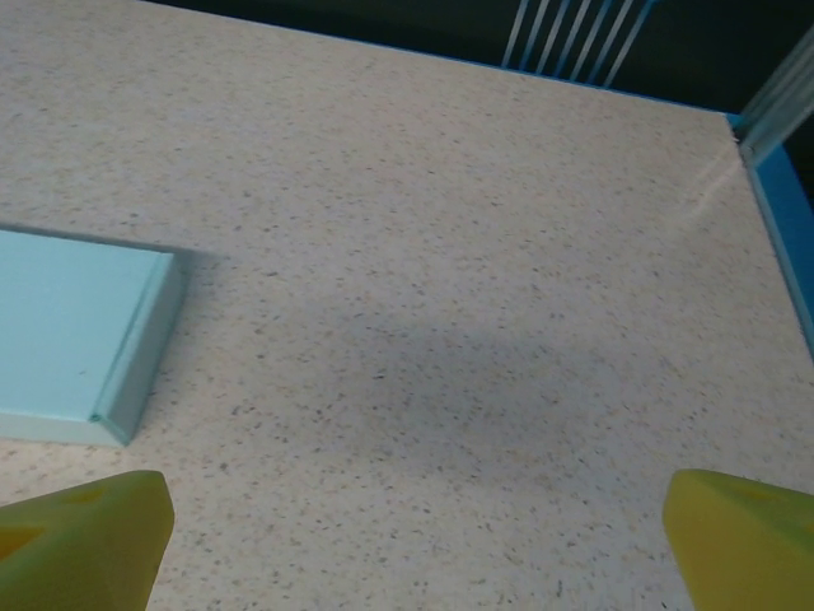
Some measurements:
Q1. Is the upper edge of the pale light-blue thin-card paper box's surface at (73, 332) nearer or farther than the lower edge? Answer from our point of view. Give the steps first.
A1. Normal (right, down, forward): (0.16, -0.52, -0.84)
Result: Farther

